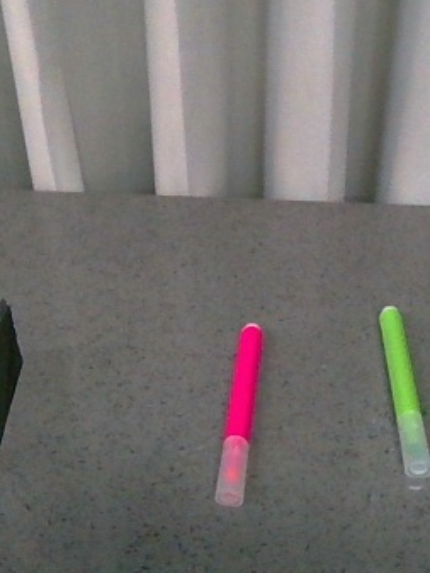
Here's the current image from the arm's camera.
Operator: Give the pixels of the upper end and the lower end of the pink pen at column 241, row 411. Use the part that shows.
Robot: column 253, row 323 and column 228, row 506
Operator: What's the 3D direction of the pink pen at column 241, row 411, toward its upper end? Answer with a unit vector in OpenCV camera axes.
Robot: x=0.14, y=-0.67, z=0.73
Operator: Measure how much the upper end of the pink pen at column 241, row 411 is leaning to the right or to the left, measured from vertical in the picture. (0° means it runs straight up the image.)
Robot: 8° right
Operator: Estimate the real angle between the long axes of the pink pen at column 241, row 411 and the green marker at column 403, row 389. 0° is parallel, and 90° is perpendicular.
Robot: 4°
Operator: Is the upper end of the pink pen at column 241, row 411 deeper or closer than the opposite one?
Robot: Deeper
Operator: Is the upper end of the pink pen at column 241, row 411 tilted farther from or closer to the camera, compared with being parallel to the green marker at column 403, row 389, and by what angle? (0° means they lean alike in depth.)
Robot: 2° closer
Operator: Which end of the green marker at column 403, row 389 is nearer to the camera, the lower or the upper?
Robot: Lower
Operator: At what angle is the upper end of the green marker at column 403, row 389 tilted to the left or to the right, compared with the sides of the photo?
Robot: 11° left
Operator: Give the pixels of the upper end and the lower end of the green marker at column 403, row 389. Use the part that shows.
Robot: column 388, row 306 and column 419, row 477
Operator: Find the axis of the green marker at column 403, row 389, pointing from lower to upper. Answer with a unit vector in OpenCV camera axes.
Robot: x=0.09, y=-0.64, z=0.76
